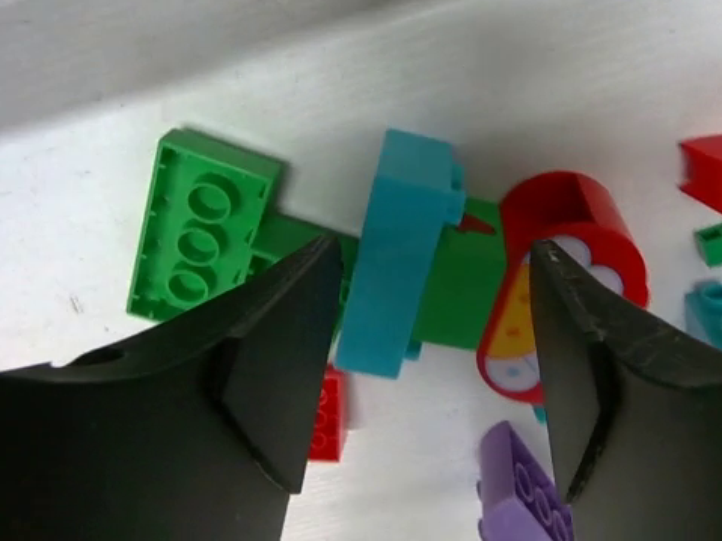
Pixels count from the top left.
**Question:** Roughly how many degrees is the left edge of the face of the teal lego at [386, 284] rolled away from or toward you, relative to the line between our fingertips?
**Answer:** 0 degrees

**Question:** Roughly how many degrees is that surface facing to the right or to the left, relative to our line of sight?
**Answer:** To the left by 7 degrees

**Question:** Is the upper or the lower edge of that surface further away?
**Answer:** The lower edge

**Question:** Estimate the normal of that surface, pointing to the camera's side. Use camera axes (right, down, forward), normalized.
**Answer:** x=-0.14, y=0.56, z=-0.82

